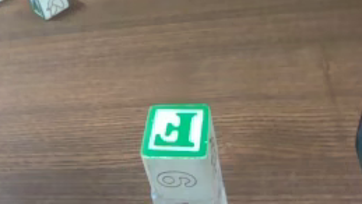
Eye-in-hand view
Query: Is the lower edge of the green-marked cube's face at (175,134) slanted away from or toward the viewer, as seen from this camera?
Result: toward
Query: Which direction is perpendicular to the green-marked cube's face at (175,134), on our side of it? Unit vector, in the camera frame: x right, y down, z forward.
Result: x=-0.13, y=-0.67, z=-0.73
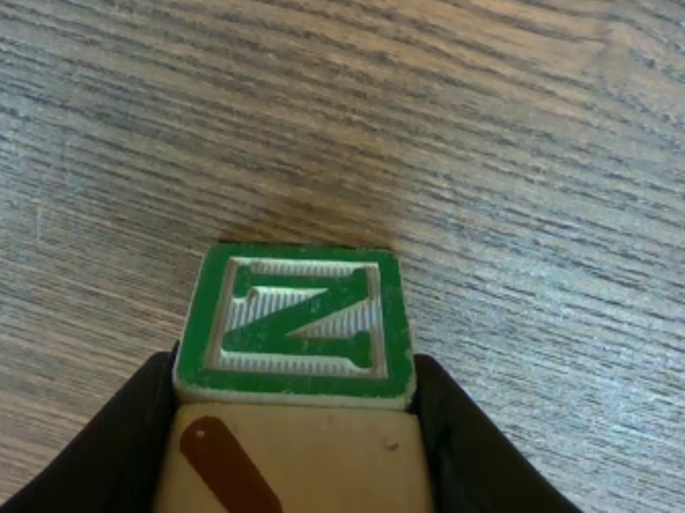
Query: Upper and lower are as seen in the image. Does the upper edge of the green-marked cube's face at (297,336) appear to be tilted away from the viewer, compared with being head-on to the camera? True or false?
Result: true
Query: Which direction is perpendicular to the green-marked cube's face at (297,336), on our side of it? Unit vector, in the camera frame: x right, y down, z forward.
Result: x=0.08, y=-0.81, z=-0.59
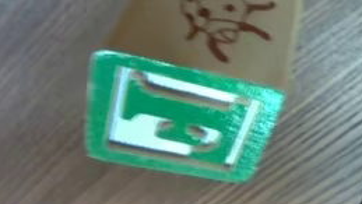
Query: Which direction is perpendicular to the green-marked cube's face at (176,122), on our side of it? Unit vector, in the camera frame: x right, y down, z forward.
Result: x=-0.26, y=0.74, z=-0.62
